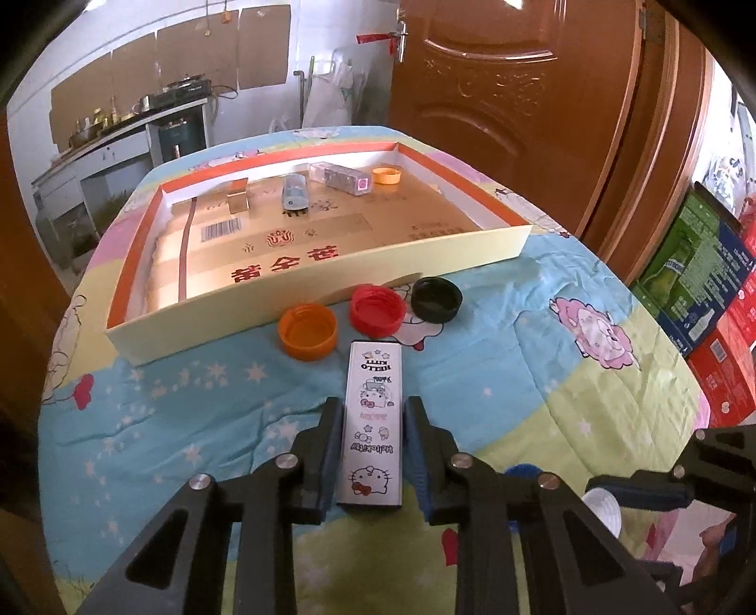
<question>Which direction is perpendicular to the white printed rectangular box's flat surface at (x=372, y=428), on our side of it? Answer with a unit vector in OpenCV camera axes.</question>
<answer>(0.04, -0.69, -0.72)</answer>
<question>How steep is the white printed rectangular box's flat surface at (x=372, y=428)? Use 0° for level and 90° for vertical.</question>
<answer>3°</answer>
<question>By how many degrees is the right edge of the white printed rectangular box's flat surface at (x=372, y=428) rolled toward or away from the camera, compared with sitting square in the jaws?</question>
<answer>1° away</answer>
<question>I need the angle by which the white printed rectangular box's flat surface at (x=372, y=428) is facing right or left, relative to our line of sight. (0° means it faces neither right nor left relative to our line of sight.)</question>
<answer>1° right</answer>
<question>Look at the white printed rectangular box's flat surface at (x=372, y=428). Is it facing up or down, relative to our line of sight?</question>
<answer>up</answer>
